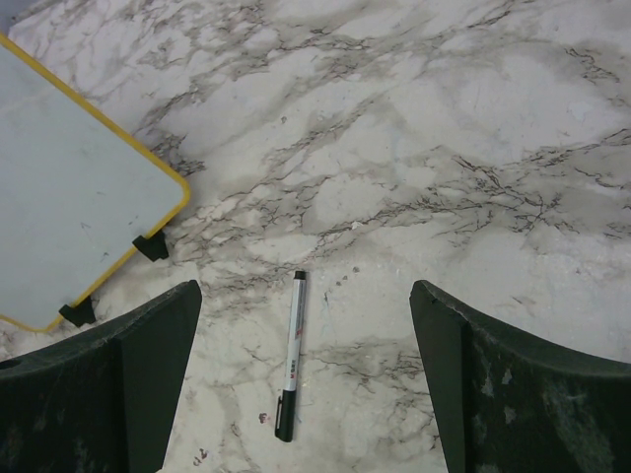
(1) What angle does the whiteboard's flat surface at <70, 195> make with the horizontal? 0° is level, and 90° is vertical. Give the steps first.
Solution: Normal (right, down, forward): x=0.09, y=0.57, z=-0.82
Up: x=-0.47, y=-0.16, z=-0.87
Result: 55 degrees
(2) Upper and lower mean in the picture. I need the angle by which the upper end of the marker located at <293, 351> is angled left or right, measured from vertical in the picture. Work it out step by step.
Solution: Ends: upper <301, 271>; lower <283, 441>
Result: 6 degrees right
